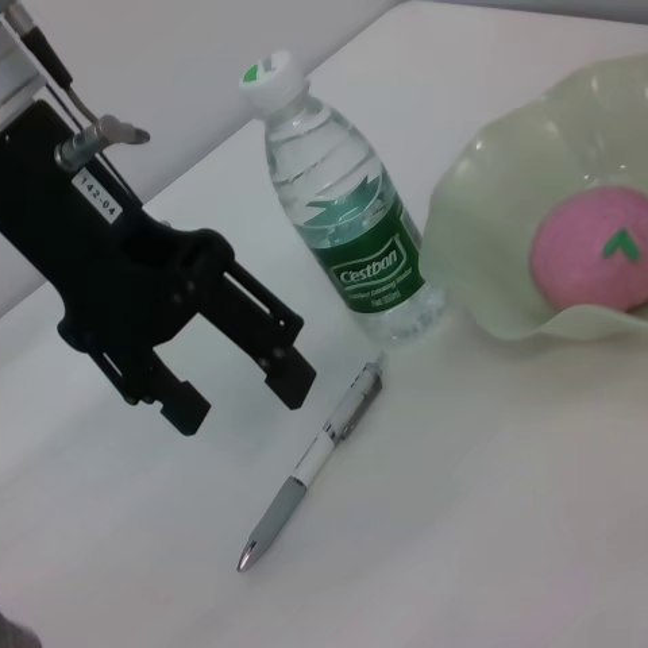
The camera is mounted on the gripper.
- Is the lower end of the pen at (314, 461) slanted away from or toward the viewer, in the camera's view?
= toward
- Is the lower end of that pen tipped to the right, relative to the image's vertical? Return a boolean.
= false
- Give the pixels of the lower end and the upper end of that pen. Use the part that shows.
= (238, 571) and (387, 357)
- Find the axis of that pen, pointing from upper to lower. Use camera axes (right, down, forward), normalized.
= (-0.55, 0.73, -0.41)
